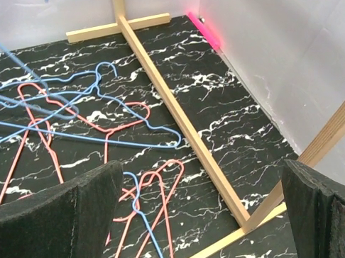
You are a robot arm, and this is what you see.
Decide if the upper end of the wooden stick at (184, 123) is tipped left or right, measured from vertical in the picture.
Left.

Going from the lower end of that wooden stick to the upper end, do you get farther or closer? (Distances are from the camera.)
Farther.

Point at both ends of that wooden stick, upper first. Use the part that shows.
(118, 17) and (245, 222)

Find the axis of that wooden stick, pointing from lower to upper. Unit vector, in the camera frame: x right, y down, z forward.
x=-0.44, y=-0.75, z=0.50

